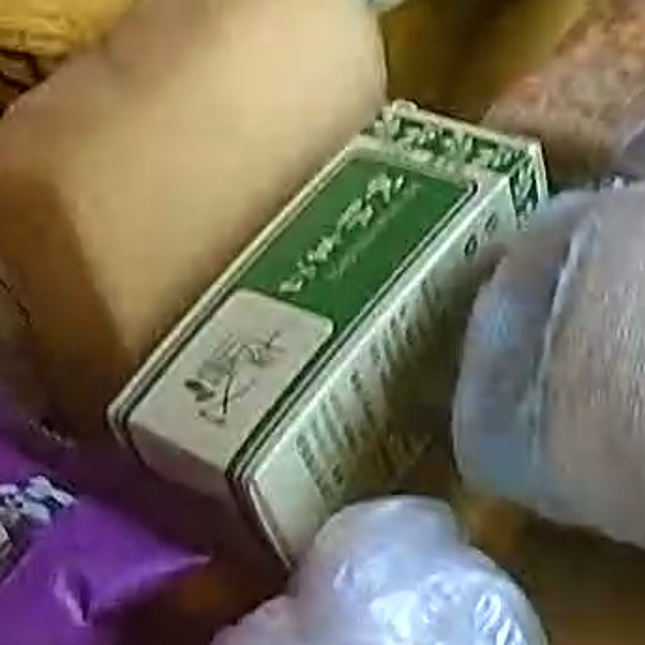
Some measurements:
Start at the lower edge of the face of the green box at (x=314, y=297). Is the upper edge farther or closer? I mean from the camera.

Farther

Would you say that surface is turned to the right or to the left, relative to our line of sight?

Left

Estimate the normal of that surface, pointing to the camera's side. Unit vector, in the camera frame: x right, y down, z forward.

(-0.27, -0.66, -0.70)

